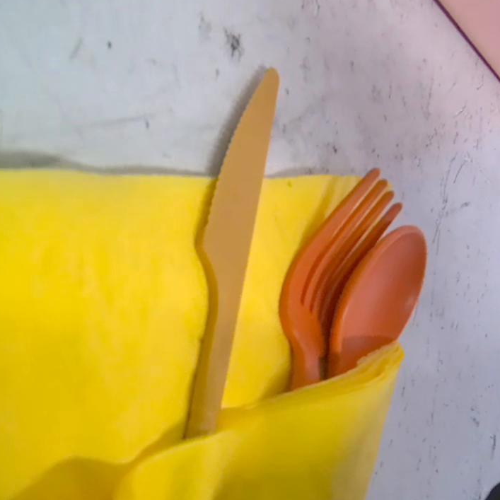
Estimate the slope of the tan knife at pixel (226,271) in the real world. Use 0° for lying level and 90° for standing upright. 0 deg
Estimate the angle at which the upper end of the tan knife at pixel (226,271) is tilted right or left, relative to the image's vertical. 9 deg right
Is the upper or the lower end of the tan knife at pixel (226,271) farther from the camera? upper
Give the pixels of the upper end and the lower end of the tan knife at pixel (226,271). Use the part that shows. (257,66) and (200,441)
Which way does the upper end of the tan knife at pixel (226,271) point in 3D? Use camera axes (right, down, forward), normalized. (0.12, -0.91, 0.41)
